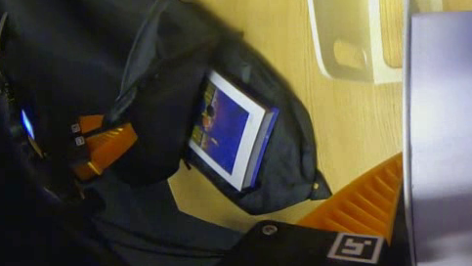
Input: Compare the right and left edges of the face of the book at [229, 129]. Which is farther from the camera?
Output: the left edge
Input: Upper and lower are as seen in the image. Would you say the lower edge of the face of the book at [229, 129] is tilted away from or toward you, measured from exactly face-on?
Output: away from me
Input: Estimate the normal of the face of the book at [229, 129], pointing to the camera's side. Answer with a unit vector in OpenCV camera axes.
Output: (-0.72, 0.18, -0.67)
